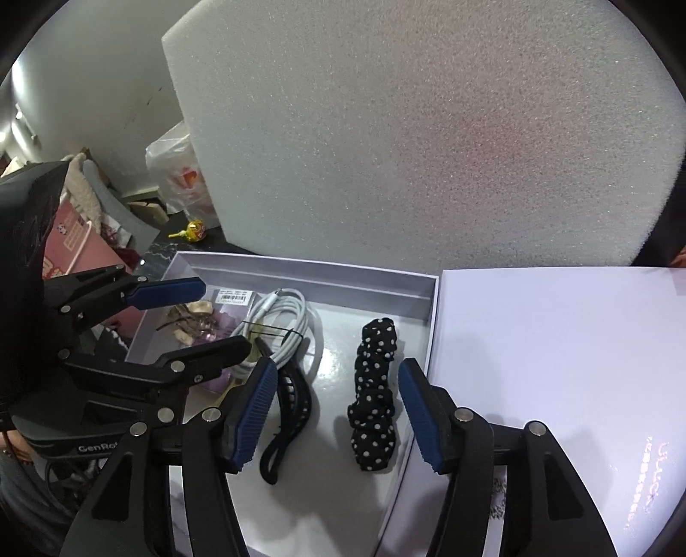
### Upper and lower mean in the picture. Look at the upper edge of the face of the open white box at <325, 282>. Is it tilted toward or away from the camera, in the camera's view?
toward the camera

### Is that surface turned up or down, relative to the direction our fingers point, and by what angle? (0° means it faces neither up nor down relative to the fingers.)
down by 43°

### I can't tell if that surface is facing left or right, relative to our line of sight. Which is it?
left

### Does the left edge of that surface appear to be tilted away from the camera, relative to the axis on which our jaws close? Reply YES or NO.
YES

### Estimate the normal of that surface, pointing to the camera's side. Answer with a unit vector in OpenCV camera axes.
x=-0.28, y=0.78, z=-0.56

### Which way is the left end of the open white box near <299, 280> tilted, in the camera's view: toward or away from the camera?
away from the camera

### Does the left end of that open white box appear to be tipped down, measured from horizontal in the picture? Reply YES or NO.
NO

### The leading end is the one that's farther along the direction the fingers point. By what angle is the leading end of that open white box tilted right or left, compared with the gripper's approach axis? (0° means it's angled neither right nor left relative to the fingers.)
left by 72°

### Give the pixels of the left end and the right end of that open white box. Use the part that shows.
<166, 261> and <433, 301>

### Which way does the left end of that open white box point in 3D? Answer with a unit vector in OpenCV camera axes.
x=-0.95, y=-0.14, z=0.28

